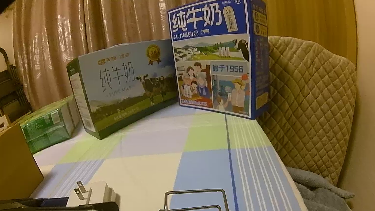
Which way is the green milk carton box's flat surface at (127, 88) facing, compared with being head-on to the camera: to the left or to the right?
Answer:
right
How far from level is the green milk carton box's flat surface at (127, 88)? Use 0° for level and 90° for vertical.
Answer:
90 degrees
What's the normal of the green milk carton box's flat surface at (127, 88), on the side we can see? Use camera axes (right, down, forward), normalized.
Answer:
x=0.74, y=0.11, z=-0.66
